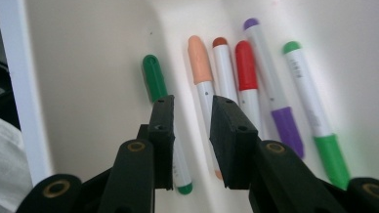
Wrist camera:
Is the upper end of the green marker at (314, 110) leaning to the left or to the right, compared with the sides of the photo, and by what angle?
To the left by 20°.

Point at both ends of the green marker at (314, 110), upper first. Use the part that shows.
(289, 42) and (343, 189)

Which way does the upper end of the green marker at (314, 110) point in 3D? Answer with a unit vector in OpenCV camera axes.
(-0.26, -0.96, 0.08)

